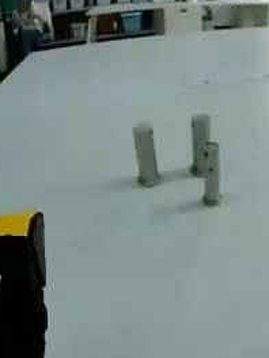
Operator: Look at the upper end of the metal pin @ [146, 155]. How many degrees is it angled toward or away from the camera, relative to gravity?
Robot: 1 degree away from the camera
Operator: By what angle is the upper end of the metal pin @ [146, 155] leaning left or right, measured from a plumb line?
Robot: 1 degree left
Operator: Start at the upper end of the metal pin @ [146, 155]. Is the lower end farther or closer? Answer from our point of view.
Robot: farther
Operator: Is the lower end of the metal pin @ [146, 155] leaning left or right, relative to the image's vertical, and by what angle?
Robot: 8 degrees right
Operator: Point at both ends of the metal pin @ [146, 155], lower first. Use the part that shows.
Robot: [150, 186] and [141, 123]
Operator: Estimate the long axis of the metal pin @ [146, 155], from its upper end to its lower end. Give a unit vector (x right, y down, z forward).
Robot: [0.14, 0.80, 0.59]
